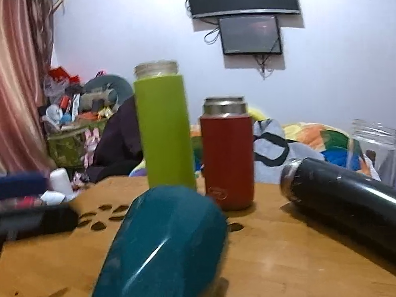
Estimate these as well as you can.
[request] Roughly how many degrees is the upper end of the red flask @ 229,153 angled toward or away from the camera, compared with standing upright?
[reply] away by 3°
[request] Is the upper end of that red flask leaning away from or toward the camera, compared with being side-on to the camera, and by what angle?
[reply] toward by 10°
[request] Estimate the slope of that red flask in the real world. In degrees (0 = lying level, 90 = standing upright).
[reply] 87°
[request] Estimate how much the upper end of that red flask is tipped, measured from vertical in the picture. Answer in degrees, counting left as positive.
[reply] 2
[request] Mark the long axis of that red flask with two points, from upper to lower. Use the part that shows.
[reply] 225,97 and 230,210
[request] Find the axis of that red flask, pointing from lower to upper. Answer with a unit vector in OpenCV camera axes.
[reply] (-0.06, -0.99, -0.14)
